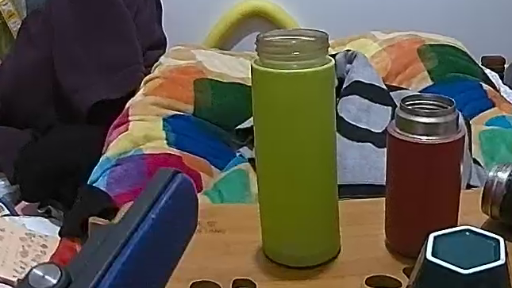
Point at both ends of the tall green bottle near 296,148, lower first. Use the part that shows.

305,266 and 291,30

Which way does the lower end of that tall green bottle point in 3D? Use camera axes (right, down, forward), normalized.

x=0.07, y=0.93, z=0.37

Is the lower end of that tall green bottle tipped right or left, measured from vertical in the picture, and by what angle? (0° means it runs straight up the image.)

Right by 3 degrees.

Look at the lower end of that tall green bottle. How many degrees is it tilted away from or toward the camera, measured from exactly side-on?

Away from the camera by 24 degrees.

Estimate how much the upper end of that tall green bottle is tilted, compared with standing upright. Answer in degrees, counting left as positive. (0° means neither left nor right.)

1

